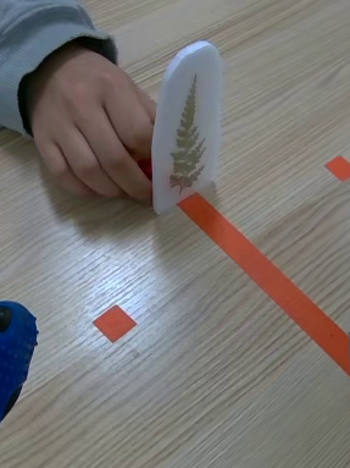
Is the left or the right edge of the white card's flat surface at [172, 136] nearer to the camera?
Left.
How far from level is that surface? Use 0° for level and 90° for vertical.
85 degrees.
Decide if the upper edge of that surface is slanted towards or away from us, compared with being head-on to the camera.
Towards.
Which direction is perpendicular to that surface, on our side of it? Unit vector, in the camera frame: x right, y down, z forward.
[0.63, 0.61, -0.48]
